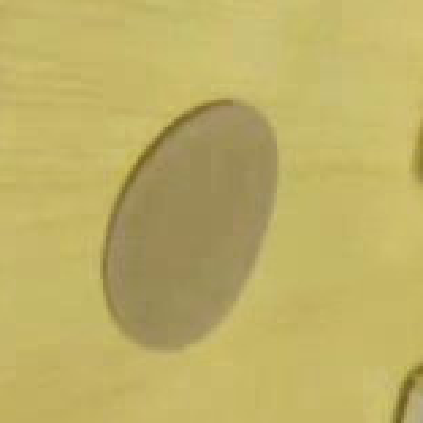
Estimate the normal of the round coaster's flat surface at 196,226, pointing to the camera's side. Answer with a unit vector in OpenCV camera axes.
x=0.76, y=0.30, z=-0.58
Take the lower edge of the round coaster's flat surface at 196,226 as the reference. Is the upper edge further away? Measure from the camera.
no
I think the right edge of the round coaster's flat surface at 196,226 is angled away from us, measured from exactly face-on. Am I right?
yes
